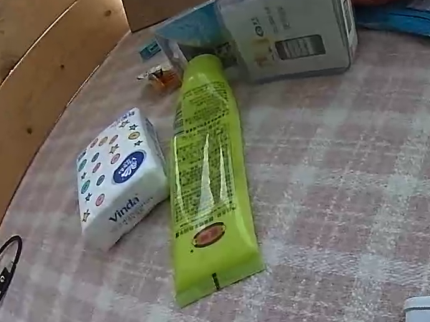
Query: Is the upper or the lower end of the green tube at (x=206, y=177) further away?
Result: The upper end
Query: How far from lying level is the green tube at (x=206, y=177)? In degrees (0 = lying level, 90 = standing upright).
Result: 7 deg
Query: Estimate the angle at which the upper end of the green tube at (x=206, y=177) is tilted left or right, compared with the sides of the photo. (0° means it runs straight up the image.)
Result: 2 deg left
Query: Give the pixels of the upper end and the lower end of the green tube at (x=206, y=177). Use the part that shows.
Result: (x=209, y=54) and (x=219, y=300)
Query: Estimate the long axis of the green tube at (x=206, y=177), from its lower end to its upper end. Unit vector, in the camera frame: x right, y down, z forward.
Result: (-0.07, -0.77, 0.64)
